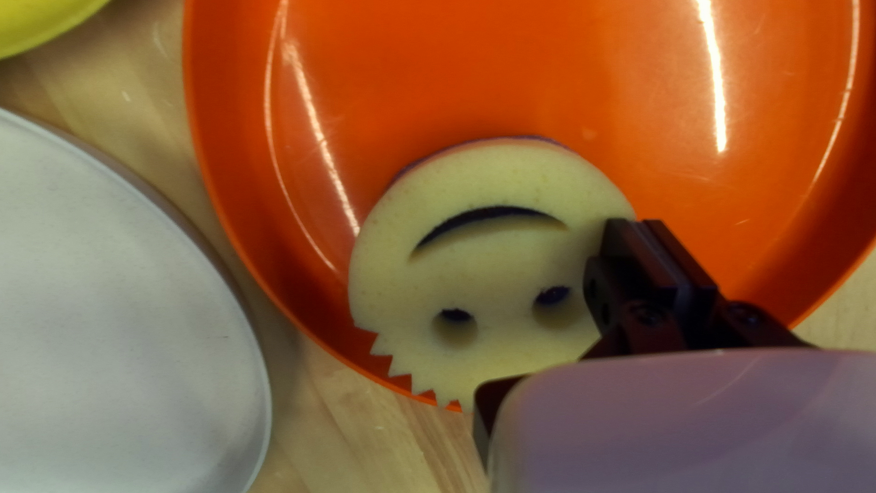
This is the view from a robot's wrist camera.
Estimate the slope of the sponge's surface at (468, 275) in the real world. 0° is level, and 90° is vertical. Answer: 2°
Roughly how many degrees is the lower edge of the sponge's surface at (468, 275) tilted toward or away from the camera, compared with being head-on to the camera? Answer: Away by 30°
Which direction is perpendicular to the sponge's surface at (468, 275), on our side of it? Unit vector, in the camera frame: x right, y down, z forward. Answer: (-0.02, 0.44, -0.90)
